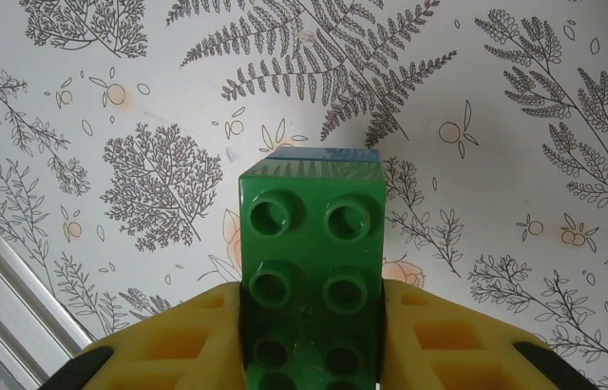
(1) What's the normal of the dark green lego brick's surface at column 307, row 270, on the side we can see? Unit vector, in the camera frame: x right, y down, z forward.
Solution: x=-0.13, y=0.25, z=-0.96
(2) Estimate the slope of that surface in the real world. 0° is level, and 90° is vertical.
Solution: 2 degrees.
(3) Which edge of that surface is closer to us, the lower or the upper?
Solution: The upper edge.
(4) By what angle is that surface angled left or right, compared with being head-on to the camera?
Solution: Left by 8 degrees.
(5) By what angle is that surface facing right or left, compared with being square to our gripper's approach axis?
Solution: Left by 7 degrees.
